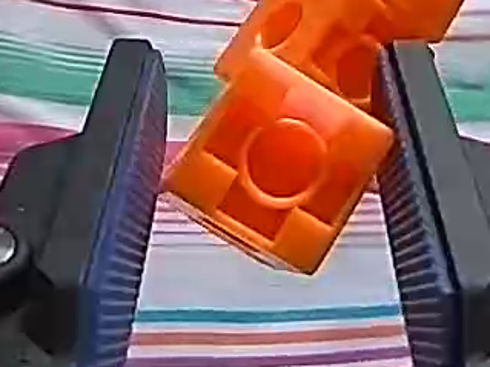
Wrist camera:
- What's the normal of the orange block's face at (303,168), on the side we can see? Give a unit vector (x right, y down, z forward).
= x=-0.01, y=0.13, z=-0.99
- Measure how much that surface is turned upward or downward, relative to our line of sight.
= 7 deg down
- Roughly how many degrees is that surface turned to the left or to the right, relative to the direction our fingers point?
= 0 deg
